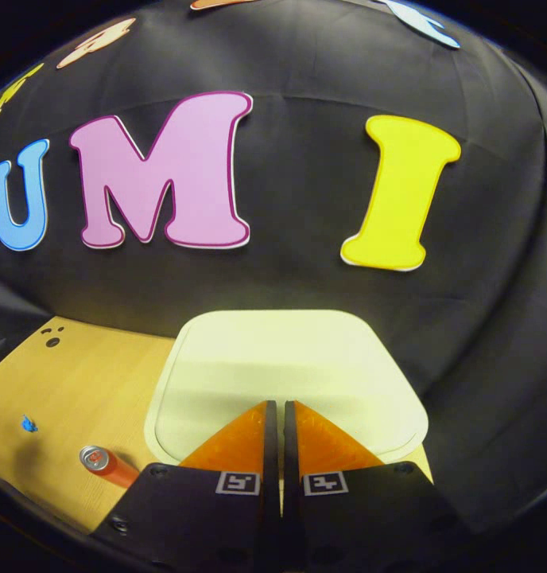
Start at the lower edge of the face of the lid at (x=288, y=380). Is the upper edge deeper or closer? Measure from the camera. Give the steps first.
Normal (right, down, forward): x=0.01, y=-0.91, z=-0.41
Result: Deeper.
